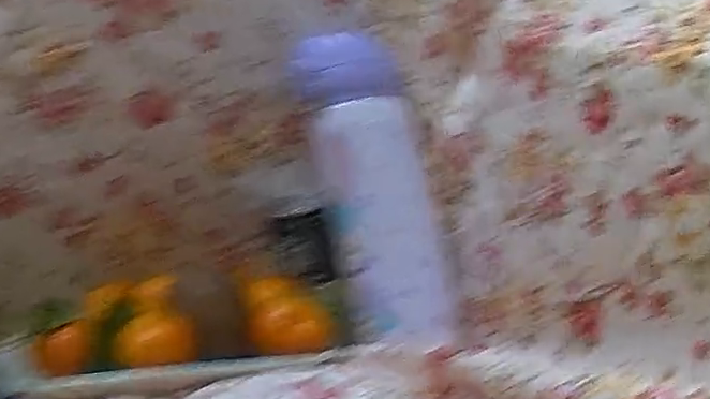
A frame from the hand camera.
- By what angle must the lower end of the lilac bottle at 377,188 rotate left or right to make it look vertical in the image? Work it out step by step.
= Ends: lower 415,347; upper 325,33
Result: turn it 16 deg left
